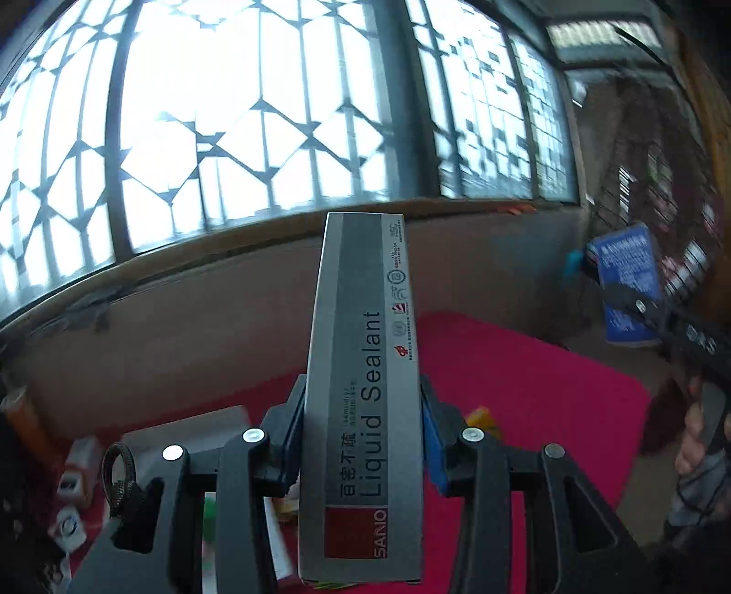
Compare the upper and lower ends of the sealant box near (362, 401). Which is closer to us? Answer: lower
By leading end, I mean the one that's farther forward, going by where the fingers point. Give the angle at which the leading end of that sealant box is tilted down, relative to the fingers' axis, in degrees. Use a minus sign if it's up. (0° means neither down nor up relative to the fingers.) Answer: -40
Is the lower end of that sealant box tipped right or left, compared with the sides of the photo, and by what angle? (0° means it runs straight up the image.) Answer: left by 1°
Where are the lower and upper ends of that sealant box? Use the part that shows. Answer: (359, 585) and (365, 212)
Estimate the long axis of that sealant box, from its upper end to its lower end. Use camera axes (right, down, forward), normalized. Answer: x=-0.01, y=0.80, z=-0.60
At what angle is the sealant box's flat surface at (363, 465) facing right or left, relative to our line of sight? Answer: 0°
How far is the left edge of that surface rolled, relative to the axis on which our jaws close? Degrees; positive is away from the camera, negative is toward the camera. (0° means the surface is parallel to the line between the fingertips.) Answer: 0
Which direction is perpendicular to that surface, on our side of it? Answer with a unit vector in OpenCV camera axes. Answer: x=0.01, y=-0.65, z=-0.76
